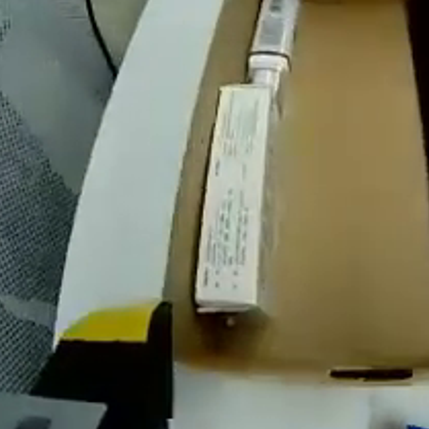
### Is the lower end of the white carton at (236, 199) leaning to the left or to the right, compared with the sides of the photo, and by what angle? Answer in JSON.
{"direction": "left", "degrees": 5}

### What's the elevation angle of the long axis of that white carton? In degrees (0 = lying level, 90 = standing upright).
0°

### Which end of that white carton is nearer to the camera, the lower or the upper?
lower

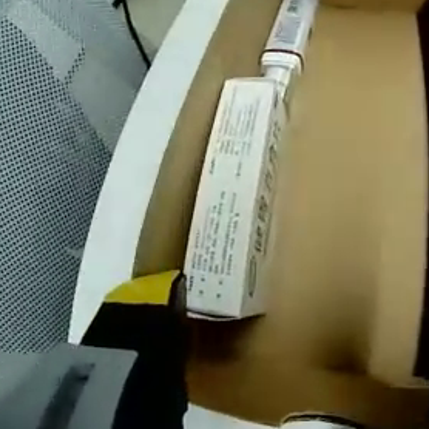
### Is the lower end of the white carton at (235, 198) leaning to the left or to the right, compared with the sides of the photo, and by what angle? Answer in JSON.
{"direction": "left", "degrees": 8}

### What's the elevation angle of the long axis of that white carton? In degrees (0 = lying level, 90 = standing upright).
4°

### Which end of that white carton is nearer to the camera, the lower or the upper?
lower

